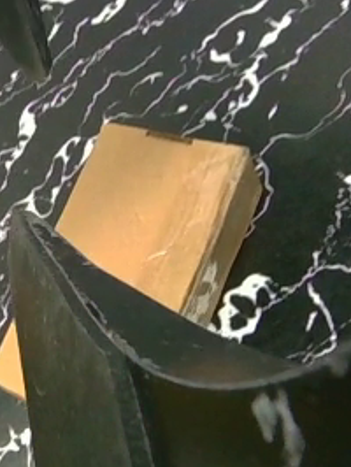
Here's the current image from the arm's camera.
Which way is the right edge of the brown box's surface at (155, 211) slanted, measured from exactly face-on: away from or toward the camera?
toward
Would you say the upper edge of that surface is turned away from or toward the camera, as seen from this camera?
away
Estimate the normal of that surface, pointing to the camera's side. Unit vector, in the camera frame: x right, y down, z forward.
(-0.24, -0.39, -0.89)
